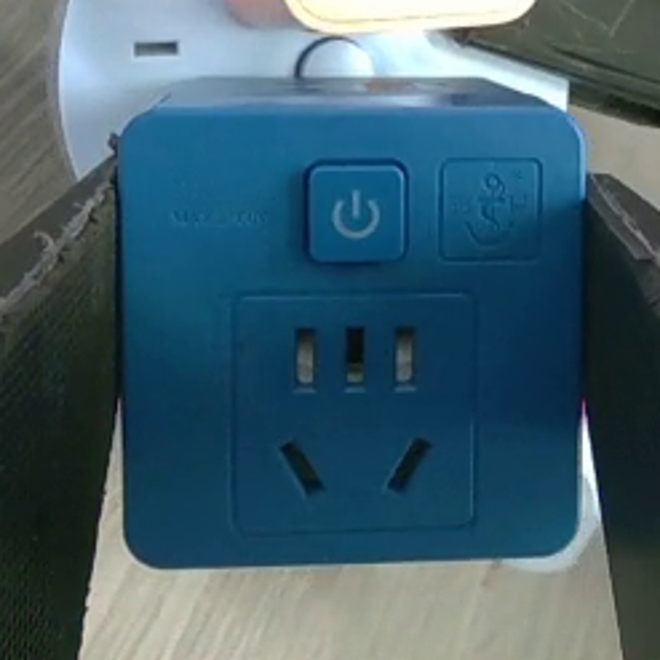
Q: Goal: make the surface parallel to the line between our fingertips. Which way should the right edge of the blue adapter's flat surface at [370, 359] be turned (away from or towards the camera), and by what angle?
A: Turn it towards the camera by 3°
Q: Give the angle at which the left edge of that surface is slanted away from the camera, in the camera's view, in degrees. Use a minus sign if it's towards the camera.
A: -3
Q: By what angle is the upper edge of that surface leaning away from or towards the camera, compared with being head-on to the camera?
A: Towards by 14°
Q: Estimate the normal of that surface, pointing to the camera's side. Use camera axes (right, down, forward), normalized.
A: x=0.02, y=0.21, z=-0.98
